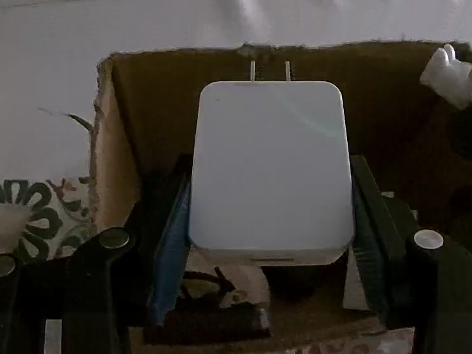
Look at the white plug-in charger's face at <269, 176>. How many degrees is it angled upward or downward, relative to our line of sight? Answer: up by 21°
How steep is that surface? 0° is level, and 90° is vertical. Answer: 9°
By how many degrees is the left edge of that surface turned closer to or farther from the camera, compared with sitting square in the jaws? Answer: closer by 1°
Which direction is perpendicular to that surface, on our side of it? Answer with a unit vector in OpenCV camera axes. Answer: [-0.05, -0.36, -0.93]
